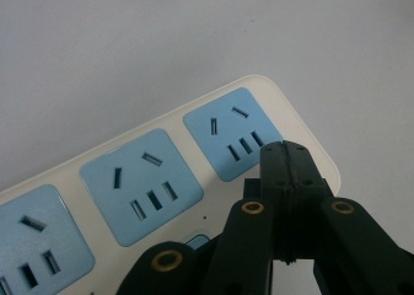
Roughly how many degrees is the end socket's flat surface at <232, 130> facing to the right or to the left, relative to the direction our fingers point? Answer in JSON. {"direction": "right", "degrees": 18}
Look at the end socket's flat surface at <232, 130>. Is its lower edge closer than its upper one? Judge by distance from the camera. Yes
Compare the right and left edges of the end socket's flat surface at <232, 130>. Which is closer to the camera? Left
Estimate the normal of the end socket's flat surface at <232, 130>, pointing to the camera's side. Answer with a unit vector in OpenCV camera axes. (0.08, -0.33, -0.94)
